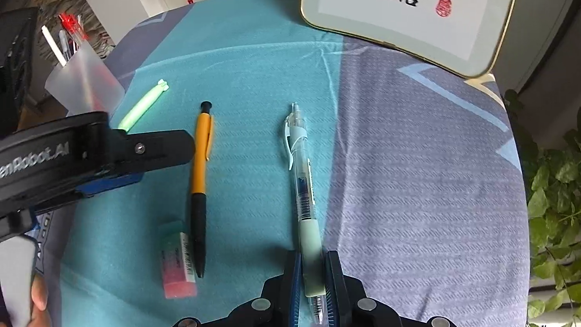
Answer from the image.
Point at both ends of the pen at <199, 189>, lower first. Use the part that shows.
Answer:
<200, 277> and <207, 101>
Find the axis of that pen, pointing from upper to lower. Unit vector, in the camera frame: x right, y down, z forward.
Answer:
[0.11, 0.86, -0.50]
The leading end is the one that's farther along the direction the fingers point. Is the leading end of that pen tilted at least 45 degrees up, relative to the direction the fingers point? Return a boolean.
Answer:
True
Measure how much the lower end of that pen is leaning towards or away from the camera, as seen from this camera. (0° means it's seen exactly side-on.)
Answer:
29 degrees towards.
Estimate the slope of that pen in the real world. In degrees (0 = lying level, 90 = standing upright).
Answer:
1 degree.
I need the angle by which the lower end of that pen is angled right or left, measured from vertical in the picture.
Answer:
2 degrees left.
